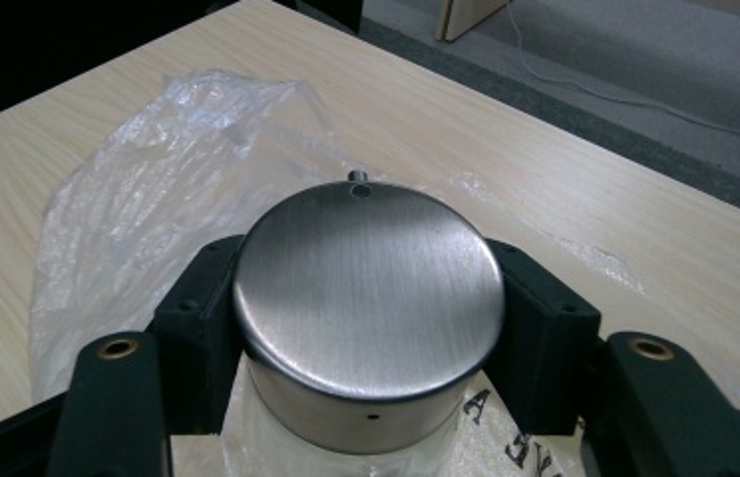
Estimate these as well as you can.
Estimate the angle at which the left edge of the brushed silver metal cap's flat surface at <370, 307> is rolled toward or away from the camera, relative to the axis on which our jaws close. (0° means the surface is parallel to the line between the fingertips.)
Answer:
Toward by 1°
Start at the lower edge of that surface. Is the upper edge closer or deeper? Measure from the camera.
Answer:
Deeper
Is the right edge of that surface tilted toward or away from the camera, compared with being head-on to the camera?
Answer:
Away
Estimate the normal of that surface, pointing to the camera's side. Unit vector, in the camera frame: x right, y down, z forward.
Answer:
(0.12, -0.62, -0.77)
